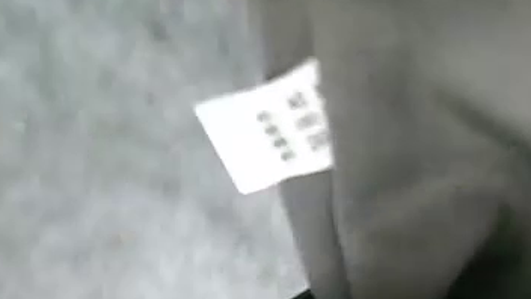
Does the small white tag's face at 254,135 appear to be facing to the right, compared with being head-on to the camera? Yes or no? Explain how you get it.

Normal (right, down, forward): (-0.35, 0.65, -0.68)
Result: No.

